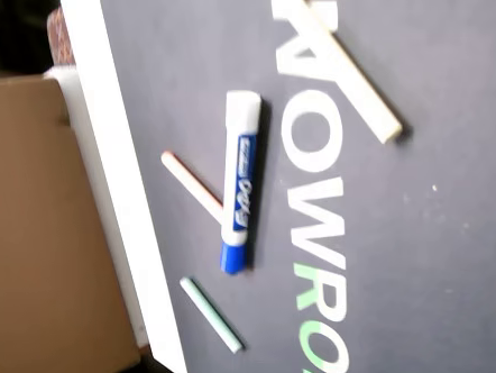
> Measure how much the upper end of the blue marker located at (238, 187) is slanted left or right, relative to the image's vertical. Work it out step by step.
Ends: upper (245, 91); lower (232, 273)
Result: 4° right.
